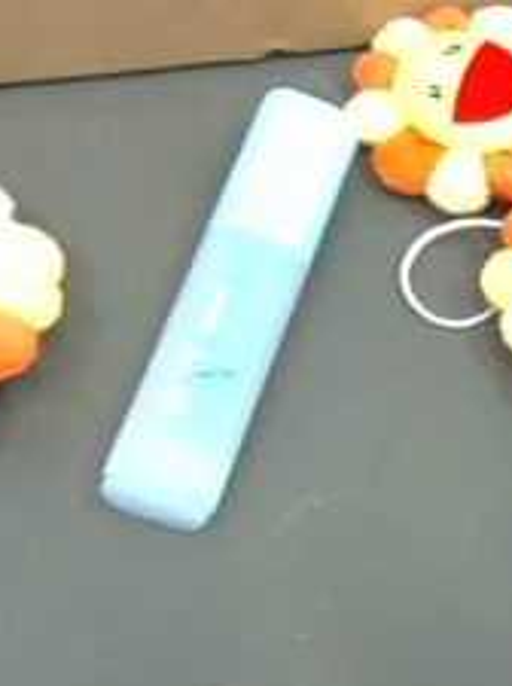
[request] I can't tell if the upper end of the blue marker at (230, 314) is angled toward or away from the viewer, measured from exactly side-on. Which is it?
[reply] away
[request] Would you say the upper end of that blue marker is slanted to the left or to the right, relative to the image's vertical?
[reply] right
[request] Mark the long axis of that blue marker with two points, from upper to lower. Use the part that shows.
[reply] (313, 94) and (152, 522)
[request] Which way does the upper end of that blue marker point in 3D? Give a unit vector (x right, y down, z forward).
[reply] (0.32, -0.79, 0.52)
